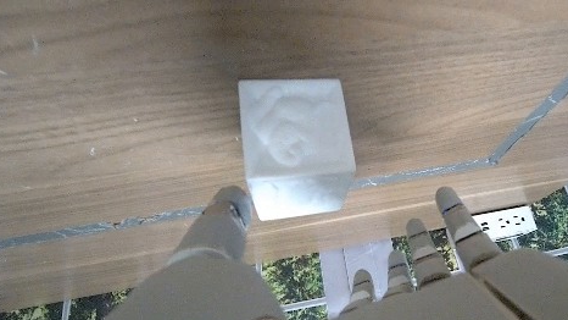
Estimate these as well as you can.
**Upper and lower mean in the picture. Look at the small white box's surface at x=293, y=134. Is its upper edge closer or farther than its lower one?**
Farther.

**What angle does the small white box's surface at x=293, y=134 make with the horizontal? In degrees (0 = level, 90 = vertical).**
88°.

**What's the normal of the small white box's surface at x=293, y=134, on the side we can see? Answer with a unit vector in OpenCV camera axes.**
x=-0.11, y=-0.46, z=-0.88

